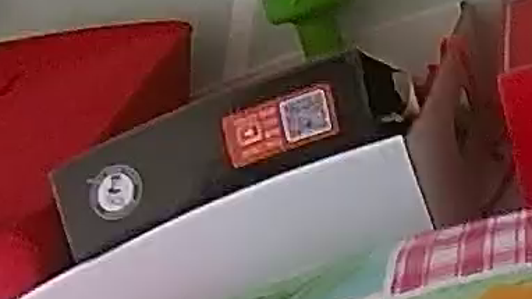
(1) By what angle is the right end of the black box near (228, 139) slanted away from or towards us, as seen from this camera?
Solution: Towards by 15 degrees
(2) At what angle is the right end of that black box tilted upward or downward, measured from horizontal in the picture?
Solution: Up by 23 degrees
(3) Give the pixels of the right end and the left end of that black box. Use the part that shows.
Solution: (404, 76) and (61, 223)
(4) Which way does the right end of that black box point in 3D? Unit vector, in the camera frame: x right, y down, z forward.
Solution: [0.92, -0.33, -0.22]
